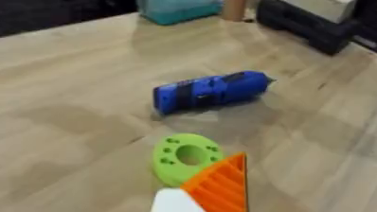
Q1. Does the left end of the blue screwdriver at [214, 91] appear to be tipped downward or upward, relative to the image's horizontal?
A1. Downward.

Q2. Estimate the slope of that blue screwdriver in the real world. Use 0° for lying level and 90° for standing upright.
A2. 2°.

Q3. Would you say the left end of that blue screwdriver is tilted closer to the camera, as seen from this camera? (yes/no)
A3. Yes.

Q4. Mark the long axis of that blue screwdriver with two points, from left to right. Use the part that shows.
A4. [153, 102] and [273, 80]

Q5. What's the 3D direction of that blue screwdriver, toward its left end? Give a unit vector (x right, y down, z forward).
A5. x=-0.89, y=0.19, z=-0.42

